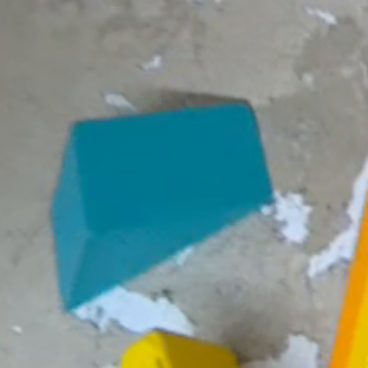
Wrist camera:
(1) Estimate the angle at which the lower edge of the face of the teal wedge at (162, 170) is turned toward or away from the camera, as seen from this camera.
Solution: 29 deg toward
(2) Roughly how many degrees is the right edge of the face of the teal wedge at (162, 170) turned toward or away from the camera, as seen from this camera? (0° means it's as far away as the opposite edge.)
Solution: 8 deg away
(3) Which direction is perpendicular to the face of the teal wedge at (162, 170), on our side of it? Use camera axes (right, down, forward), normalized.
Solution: x=0.13, y=-0.48, z=-0.87
